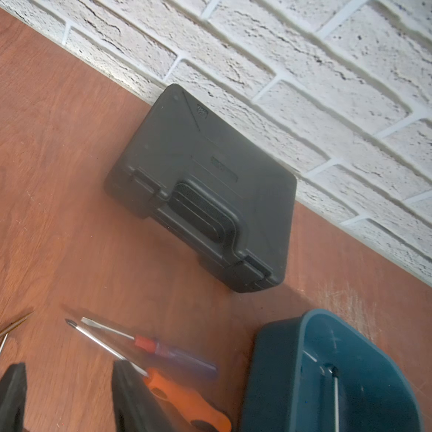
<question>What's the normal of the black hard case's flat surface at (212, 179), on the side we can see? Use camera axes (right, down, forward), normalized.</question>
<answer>x=0.67, y=-0.39, z=-0.63</answer>
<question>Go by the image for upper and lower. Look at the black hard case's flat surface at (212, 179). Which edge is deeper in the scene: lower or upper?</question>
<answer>upper</answer>
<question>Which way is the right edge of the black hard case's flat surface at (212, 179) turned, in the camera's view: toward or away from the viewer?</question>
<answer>away</answer>
